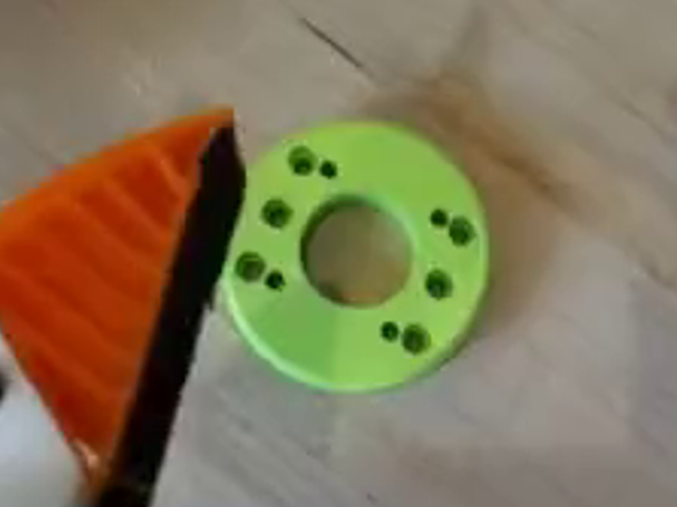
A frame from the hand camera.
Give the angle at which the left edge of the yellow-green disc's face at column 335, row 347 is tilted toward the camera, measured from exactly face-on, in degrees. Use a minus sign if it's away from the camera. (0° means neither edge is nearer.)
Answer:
2
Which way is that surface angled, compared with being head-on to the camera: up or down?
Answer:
up
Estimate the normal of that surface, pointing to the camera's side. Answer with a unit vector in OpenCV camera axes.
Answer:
[0.03, -0.24, -0.97]
